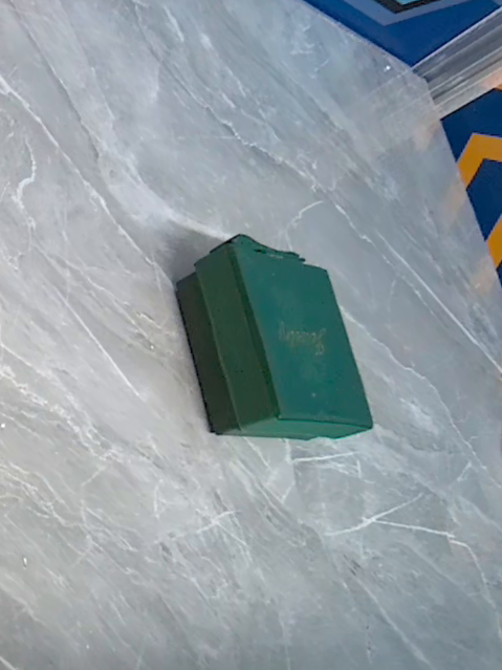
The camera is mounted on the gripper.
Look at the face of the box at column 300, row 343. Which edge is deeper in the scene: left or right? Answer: right
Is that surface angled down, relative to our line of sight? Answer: no
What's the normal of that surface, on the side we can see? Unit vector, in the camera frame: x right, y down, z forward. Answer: [0.81, -0.37, -0.45]
